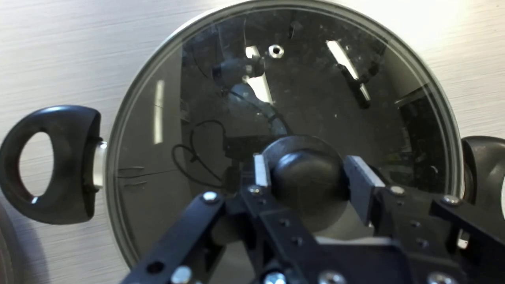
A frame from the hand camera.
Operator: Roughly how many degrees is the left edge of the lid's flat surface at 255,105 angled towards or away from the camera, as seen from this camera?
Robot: Towards by 3°.
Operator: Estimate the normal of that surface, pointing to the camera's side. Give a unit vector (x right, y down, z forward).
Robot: (0.05, 0.06, -1.00)
